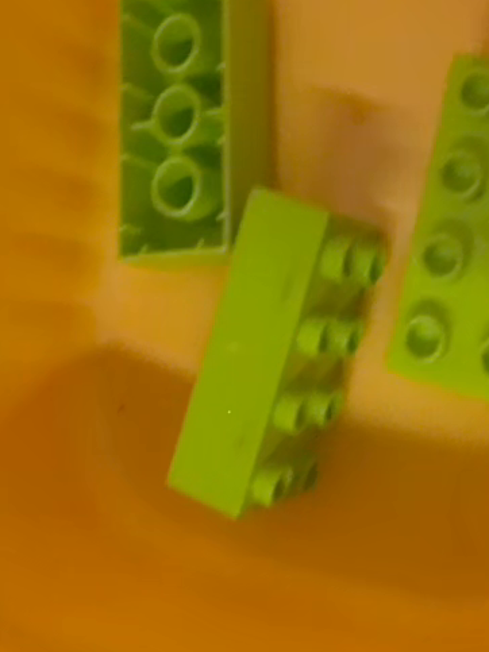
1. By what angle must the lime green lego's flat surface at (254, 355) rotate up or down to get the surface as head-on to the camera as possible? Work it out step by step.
Normal (right, down, forward): x=-0.46, y=-0.03, z=-0.89
Result: 0°
